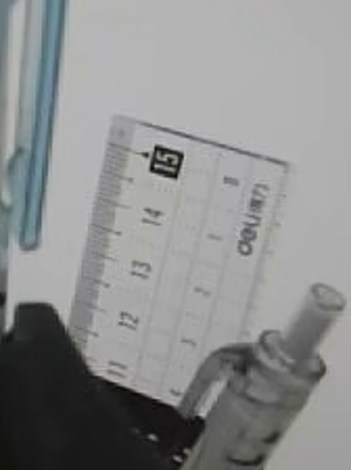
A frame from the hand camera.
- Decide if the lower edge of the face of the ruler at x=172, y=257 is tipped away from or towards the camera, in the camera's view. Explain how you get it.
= Normal (right, down, forward): (-0.28, 0.37, -0.88)
Result: Away.
